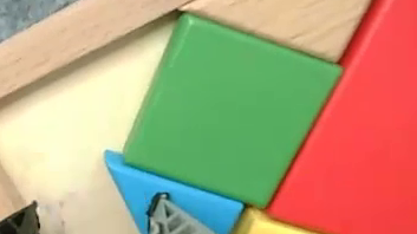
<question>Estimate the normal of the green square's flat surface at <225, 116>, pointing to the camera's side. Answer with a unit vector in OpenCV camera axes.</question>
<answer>(0.18, 0.38, -0.91)</answer>
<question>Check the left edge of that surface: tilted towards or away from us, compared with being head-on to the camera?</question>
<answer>towards us</answer>
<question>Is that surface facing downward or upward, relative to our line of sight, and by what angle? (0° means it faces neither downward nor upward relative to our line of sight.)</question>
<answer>downward by 23 degrees</answer>
